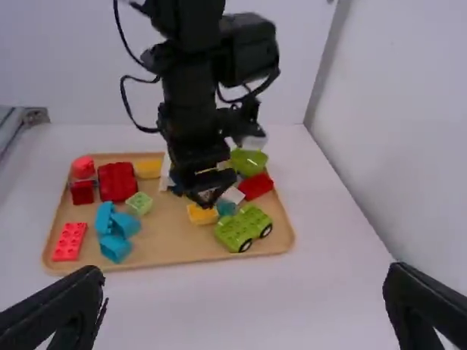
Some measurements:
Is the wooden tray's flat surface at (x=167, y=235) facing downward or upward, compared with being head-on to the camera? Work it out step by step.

Normal (right, down, forward): x=0.12, y=-0.76, z=-0.64
Result: Upward

